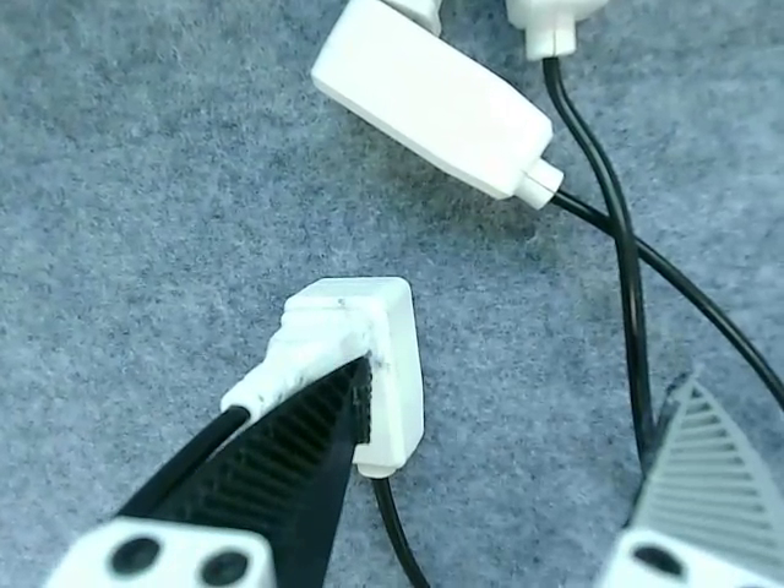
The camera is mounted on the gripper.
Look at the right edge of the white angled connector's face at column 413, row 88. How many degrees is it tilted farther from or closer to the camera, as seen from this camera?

3 degrees closer to the camera

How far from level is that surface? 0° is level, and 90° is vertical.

11 degrees

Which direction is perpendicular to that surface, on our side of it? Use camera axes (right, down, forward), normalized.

x=-0.09, y=0.14, z=-0.99

